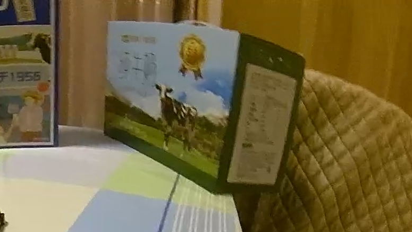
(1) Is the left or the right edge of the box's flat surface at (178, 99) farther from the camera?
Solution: Left
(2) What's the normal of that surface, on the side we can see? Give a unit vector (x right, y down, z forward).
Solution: (-0.72, -0.05, -0.69)
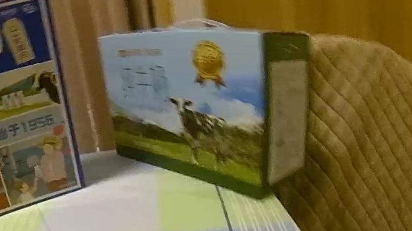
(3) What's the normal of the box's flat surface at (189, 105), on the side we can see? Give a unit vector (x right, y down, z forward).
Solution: (-0.62, 0.21, -0.76)
